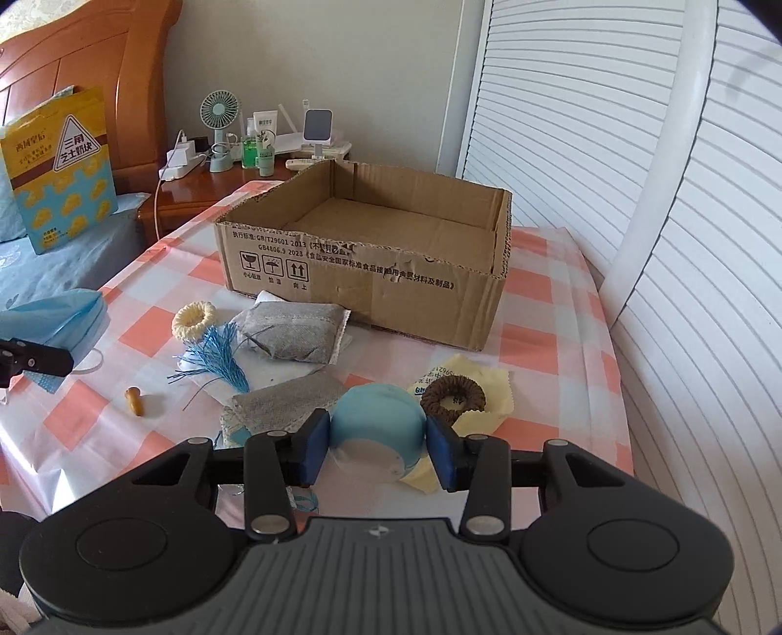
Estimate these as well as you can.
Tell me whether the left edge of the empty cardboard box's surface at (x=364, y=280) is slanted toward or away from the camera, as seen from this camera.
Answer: away
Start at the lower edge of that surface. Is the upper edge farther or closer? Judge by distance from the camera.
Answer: closer
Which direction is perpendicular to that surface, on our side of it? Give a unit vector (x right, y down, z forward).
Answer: x=-0.27, y=0.59, z=-0.76
